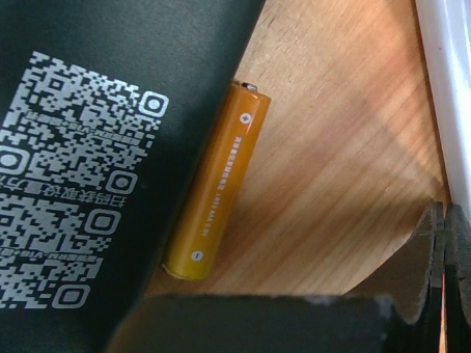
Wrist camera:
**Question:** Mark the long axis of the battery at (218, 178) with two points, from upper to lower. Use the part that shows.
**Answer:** (253, 85) and (181, 278)

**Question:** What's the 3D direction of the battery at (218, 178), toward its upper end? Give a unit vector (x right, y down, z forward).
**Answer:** (0.31, -0.93, -0.21)

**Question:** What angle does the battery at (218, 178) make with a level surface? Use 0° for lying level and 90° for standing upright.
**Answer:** 1 degree

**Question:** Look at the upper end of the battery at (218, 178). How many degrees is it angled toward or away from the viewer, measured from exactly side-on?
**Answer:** 13 degrees toward the viewer

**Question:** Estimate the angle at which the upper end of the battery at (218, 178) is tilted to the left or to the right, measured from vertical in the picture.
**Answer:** 20 degrees to the right

